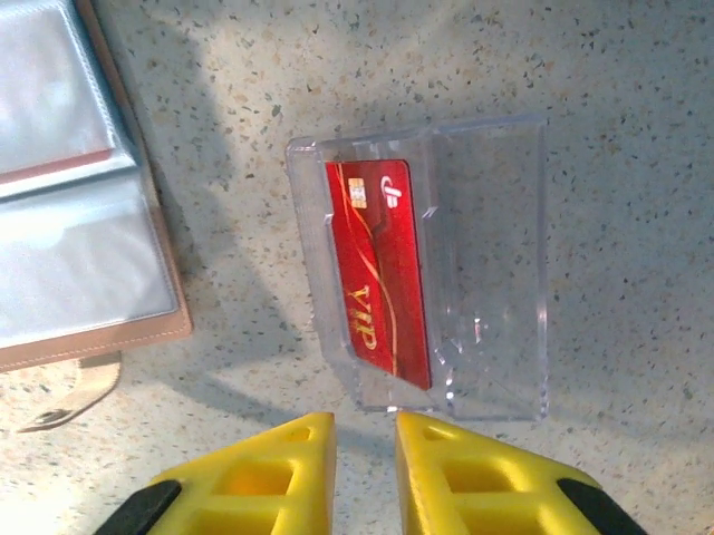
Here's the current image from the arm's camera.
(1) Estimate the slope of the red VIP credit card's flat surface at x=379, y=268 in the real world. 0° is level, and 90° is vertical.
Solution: 49°.
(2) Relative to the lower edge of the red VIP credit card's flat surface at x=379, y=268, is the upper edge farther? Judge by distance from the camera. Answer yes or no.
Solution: No.
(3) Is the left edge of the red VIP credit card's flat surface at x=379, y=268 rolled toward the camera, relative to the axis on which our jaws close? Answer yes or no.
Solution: No.
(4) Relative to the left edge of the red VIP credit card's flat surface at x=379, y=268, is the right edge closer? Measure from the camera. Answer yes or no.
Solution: Yes.
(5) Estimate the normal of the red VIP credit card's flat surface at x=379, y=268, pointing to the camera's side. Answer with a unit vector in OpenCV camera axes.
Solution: (-0.76, 0.28, -0.59)
